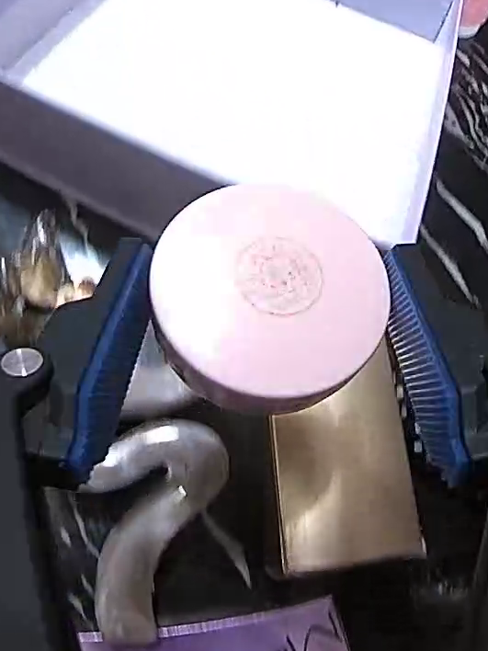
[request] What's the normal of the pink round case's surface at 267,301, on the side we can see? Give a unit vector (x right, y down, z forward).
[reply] (0.10, -0.35, -0.93)
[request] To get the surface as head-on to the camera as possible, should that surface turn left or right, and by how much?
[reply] turn it 9 degrees left
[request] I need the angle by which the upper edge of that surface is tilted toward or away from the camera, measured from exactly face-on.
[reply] 23 degrees away
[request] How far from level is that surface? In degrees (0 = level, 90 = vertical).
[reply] 3 degrees
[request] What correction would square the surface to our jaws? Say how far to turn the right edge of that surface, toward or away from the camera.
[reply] turn it 7 degrees toward the camera
